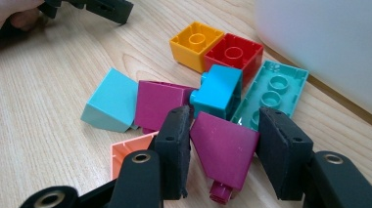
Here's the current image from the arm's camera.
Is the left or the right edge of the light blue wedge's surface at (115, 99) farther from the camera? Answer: Right
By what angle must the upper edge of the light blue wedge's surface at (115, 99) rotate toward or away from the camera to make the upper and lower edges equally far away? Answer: Turn it toward the camera by 20 degrees
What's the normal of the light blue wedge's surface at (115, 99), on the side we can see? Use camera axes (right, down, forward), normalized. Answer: x=0.48, y=-0.32, z=-0.82
